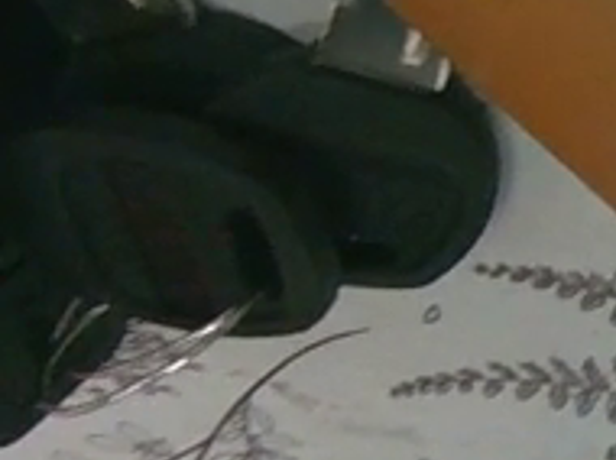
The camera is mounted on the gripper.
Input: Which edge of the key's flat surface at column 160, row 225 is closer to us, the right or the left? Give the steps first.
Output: Normal (right, down, forward): x=-0.45, y=0.62, z=-0.64
Result: Right
